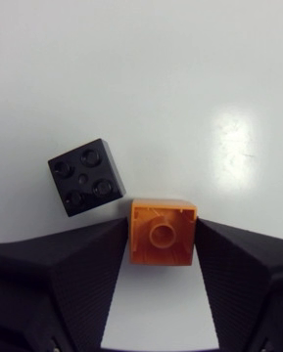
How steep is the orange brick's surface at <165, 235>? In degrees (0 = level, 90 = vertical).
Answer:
5°
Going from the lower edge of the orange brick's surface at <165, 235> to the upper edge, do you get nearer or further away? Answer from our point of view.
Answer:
Nearer
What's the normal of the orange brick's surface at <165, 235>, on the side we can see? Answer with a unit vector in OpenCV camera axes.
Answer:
(-0.09, 0.09, -0.99)
